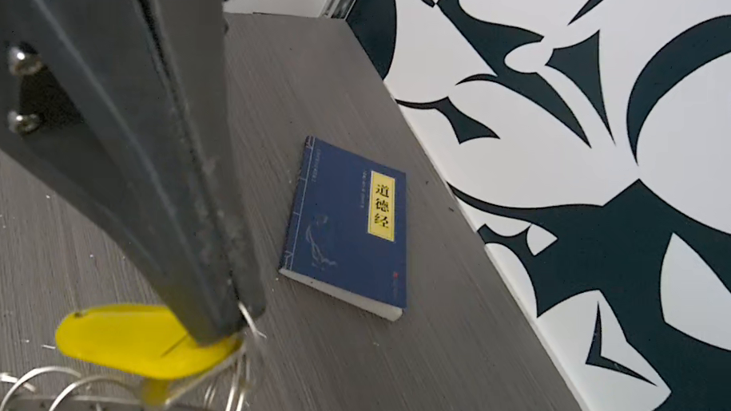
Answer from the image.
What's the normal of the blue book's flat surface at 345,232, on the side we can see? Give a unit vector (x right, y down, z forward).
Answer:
[0.40, -0.60, -0.69]
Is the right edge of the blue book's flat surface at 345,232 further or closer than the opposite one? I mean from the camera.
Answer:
Further
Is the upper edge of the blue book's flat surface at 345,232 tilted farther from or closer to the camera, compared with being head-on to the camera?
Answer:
Farther
